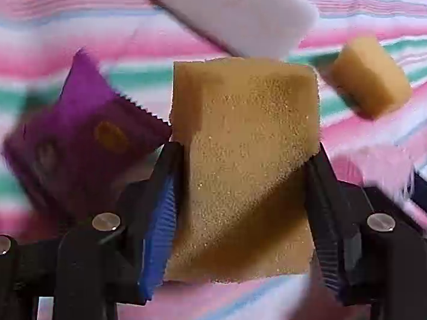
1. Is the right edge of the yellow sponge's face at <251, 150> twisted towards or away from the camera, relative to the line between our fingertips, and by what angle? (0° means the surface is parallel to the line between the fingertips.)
away by 9°
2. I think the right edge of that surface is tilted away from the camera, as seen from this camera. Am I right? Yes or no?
yes
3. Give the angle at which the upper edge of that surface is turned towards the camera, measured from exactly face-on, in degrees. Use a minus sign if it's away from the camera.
1
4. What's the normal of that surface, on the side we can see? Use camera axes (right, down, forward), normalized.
[0.10, 0.04, -0.99]
